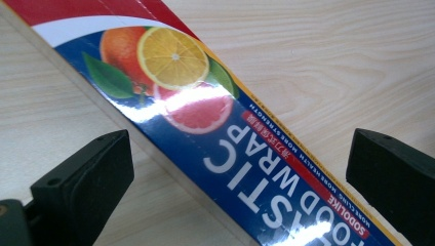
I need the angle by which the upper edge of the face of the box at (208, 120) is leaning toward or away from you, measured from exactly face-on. Away from me by 13 deg.
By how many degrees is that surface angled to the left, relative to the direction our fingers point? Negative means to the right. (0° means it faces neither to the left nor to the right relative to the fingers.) -18
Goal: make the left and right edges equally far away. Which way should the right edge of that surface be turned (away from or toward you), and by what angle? Turn it toward me by 14 deg.
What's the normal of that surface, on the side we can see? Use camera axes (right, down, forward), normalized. [0.28, -0.20, -0.94]
